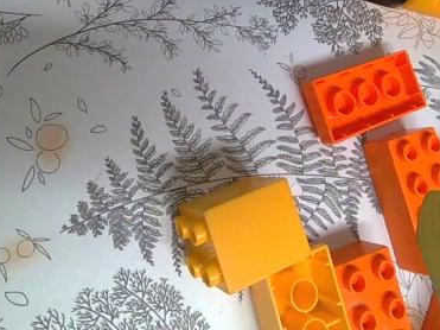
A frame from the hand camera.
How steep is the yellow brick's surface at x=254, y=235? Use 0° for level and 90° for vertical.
1 degree
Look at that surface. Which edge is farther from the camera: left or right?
the right edge
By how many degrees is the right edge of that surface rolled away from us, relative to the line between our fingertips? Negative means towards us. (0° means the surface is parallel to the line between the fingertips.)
18
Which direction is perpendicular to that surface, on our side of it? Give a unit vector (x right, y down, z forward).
(0.38, -0.02, -0.93)
